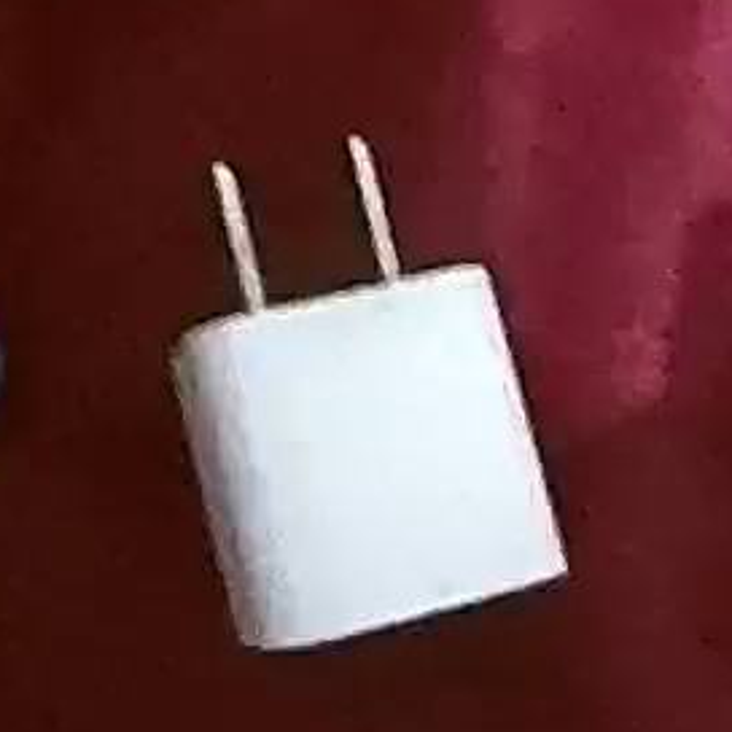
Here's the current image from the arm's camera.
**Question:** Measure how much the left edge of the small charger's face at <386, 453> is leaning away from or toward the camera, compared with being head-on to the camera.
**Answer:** toward the camera by 8 degrees

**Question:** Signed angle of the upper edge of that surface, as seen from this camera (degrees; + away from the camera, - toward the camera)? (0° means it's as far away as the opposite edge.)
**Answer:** 1

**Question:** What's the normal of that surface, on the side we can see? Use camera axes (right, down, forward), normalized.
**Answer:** (0.12, -0.08, -0.99)

